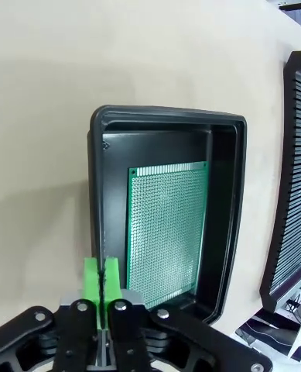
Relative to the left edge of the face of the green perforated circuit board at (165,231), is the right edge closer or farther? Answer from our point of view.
Farther
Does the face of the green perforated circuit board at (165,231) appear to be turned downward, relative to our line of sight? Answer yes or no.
Yes
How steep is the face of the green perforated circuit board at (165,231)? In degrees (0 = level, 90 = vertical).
3°
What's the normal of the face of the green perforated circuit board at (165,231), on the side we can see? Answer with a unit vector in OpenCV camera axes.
x=0.59, y=0.21, z=-0.78
